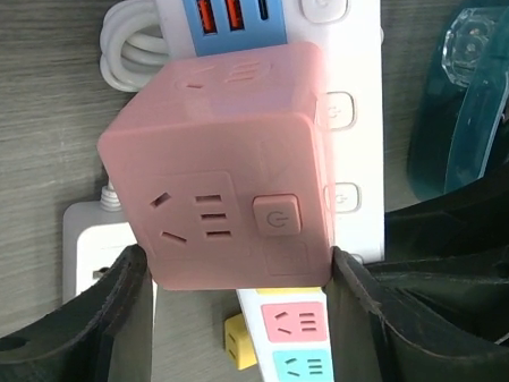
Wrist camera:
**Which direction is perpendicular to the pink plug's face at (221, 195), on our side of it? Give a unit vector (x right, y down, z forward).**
(-0.09, 0.54, -0.84)

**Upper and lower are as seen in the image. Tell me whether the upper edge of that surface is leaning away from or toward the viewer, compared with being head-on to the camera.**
Toward the viewer.

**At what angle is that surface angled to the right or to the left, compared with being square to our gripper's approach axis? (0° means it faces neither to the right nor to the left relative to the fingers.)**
To the left by 6°.

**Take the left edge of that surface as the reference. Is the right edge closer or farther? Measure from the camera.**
Closer.

